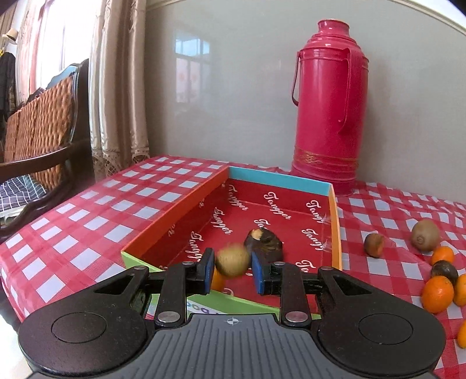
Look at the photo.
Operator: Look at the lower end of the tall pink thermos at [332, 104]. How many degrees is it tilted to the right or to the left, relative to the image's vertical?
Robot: To the left by 3 degrees.
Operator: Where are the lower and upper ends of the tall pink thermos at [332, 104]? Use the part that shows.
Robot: [322, 190] and [331, 19]
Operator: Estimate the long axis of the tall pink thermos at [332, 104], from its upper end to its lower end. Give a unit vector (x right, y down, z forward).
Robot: [0.02, 0.91, 0.42]
